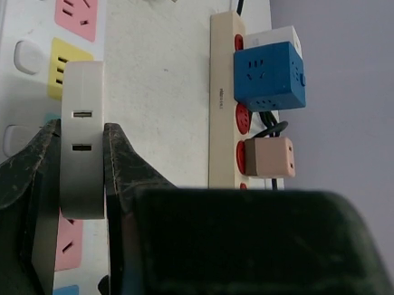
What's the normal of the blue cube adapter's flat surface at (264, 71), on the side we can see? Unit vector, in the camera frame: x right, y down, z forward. x=-0.47, y=-0.18, z=-0.86
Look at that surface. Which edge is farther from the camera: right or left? the left edge
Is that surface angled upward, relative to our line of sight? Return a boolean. true
